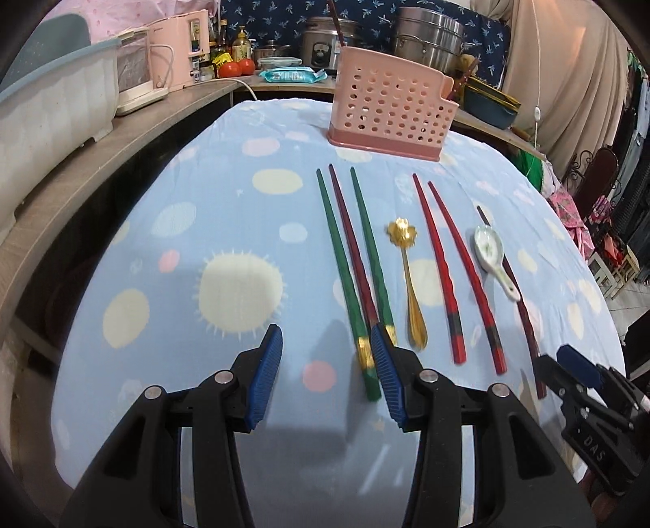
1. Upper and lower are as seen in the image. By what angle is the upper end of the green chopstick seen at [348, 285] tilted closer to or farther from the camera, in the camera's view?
42 deg farther from the camera.
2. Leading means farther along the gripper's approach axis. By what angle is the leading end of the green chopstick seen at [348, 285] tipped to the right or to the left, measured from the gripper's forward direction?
11 deg to the left.
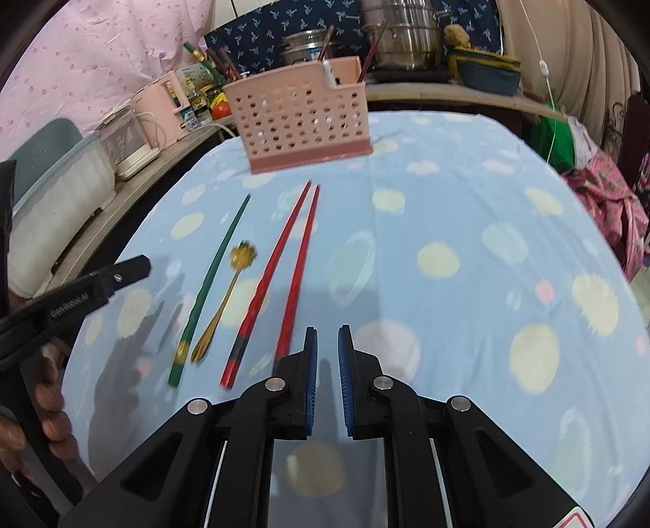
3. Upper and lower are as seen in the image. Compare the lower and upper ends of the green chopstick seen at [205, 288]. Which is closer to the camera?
The lower end.
